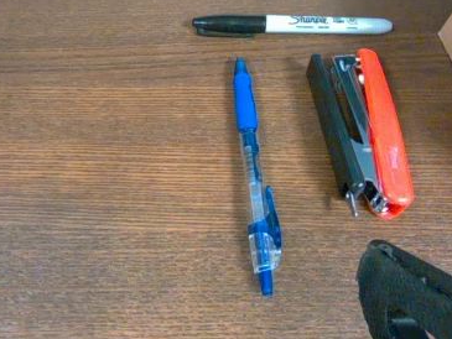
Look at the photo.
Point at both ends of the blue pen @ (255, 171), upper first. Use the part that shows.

(237, 58) and (273, 294)

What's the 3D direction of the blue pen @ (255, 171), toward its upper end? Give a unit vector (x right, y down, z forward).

x=-0.09, y=-0.90, z=0.42

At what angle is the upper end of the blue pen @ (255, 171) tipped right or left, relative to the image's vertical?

left by 9 degrees

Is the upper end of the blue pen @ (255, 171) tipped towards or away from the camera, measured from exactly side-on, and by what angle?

away by 26 degrees

